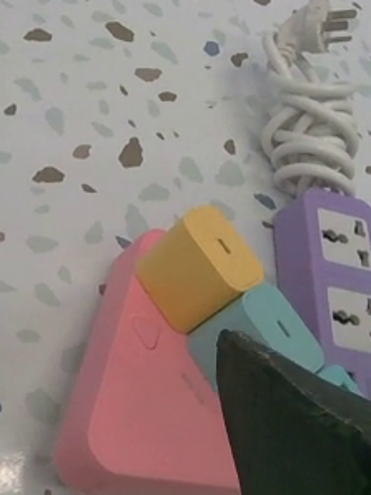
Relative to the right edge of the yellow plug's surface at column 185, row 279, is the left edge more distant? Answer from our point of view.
yes
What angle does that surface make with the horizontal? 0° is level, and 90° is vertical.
75 deg
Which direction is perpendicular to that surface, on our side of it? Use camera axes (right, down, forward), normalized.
(-0.55, 0.24, -0.80)
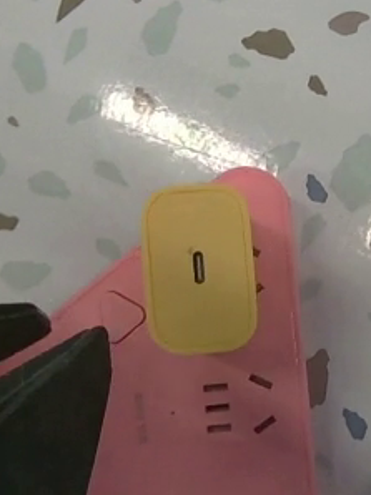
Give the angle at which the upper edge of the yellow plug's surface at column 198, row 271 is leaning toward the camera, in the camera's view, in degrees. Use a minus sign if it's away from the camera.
-1
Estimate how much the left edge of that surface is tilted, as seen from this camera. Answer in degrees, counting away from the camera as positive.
7
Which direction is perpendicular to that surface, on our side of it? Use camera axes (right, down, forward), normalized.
(-0.13, -0.05, -0.99)
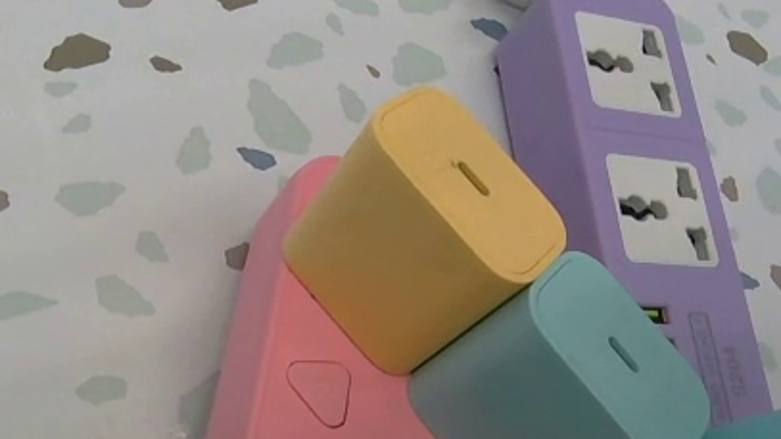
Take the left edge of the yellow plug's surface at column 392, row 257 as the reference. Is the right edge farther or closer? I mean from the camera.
closer
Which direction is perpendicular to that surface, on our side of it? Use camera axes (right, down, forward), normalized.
(-0.49, 0.36, -0.79)
